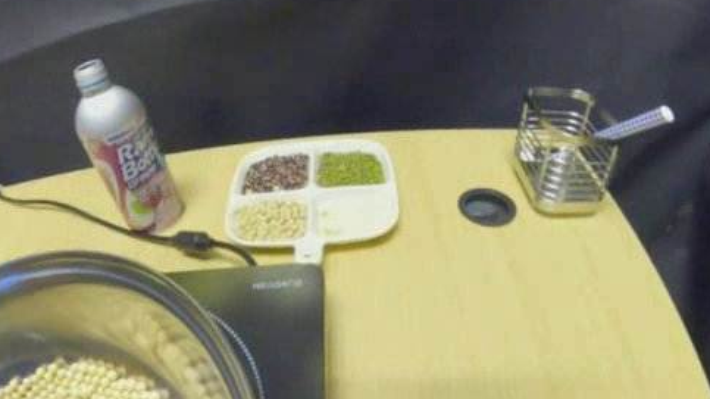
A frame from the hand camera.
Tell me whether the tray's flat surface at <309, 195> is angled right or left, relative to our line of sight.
left

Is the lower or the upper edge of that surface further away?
upper

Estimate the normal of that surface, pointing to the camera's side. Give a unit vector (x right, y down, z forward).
(-0.09, -0.76, -0.65)

